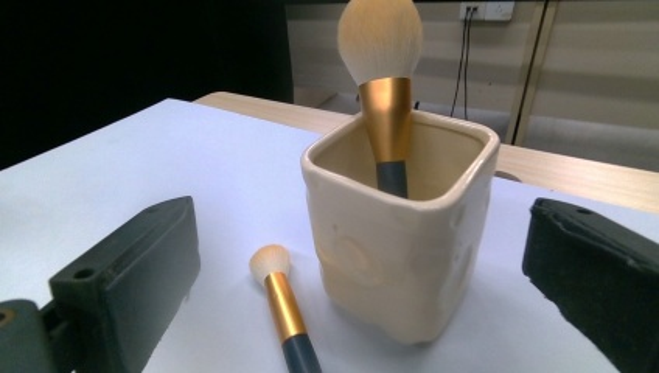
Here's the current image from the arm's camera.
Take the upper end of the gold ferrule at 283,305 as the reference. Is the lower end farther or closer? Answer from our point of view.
closer
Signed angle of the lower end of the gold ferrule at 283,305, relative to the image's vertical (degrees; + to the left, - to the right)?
-18
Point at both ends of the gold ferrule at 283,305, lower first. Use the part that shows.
293,338 and 272,273
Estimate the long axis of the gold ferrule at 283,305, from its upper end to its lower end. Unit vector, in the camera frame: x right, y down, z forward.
(0.37, 0.61, -0.71)
